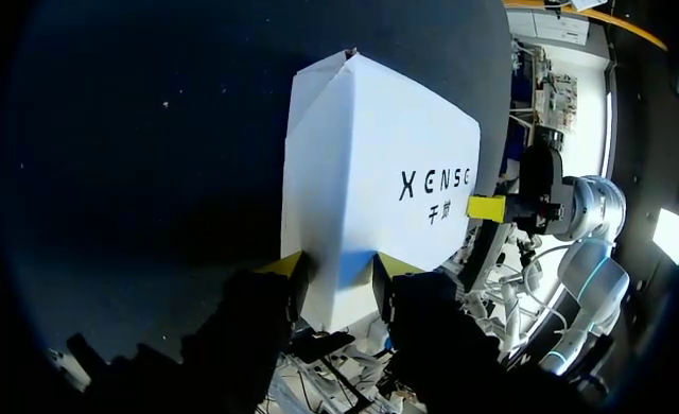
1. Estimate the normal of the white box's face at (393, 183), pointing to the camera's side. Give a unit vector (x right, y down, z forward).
x=0.64, y=0.29, z=-0.71
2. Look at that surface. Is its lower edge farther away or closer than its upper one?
farther away
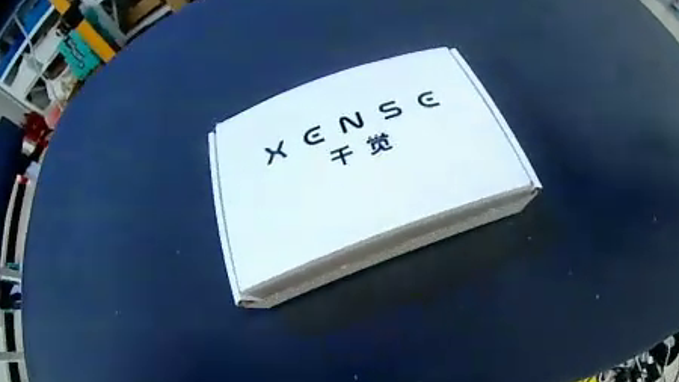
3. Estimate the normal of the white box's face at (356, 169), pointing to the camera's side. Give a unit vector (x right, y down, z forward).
x=-0.22, y=-0.42, z=-0.88
